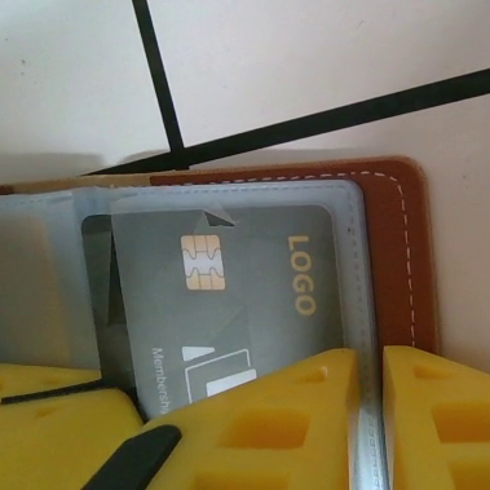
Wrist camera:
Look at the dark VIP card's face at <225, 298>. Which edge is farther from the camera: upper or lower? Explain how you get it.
Normal (right, down, forward): x=-0.49, y=0.23, z=-0.84
Result: Lower
